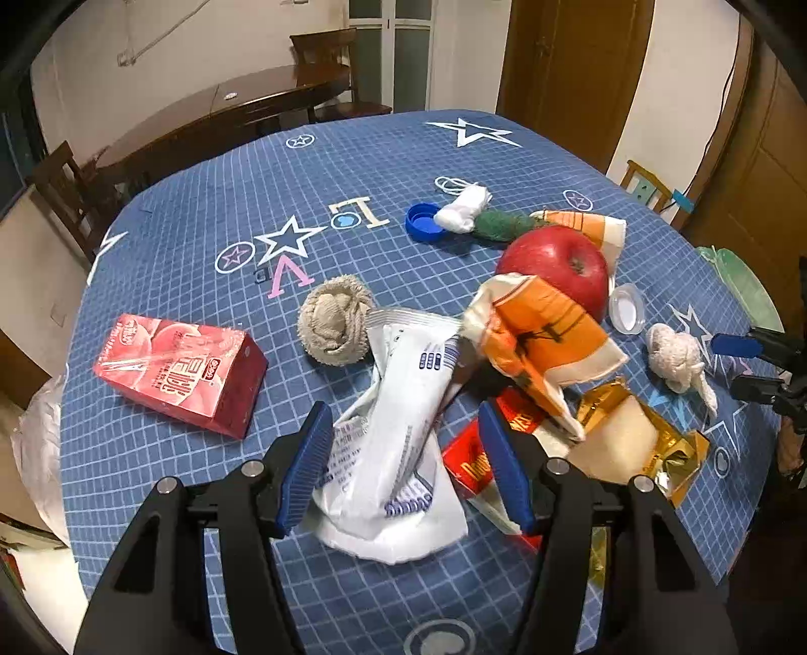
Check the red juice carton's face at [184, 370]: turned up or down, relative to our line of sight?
up
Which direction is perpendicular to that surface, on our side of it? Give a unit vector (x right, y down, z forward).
x=0.02, y=-0.56, z=-0.83
